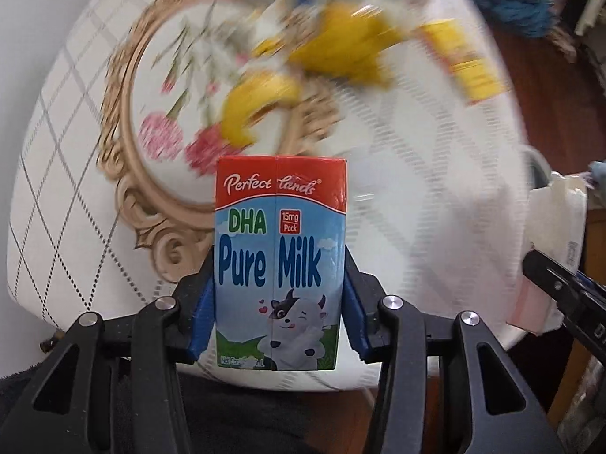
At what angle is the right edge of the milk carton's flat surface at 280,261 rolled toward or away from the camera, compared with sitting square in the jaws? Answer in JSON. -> {"direction": "toward", "degrees": 2}
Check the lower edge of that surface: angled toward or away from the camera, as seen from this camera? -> Away
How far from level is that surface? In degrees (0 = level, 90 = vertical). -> 7°
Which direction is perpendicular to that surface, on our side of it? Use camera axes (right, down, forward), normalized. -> (0.08, 0.07, -0.99)
